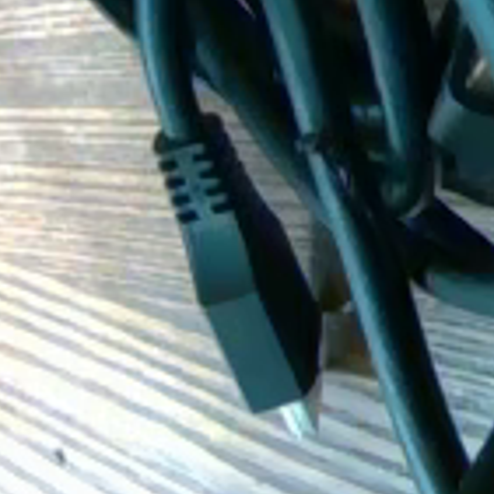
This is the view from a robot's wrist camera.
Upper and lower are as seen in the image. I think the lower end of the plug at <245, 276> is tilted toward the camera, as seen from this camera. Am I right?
no
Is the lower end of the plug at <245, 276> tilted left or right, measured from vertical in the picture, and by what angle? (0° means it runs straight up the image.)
20° right
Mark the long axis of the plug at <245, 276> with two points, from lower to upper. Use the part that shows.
<303, 433> and <188, 123>
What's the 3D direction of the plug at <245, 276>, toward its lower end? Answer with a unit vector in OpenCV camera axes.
(0.31, 0.81, 0.50)
